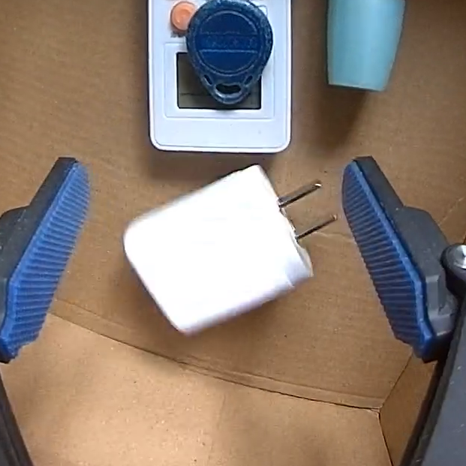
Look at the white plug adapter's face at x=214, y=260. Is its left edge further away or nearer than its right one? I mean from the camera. Further away.
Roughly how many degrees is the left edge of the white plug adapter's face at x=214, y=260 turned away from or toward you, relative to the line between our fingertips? 8° away.
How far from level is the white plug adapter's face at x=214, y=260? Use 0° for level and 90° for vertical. 7°.
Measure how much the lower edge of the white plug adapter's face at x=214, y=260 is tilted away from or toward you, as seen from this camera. 16° away.
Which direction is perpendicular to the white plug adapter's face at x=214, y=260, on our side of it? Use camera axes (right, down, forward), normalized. x=-0.11, y=0.21, z=-0.97
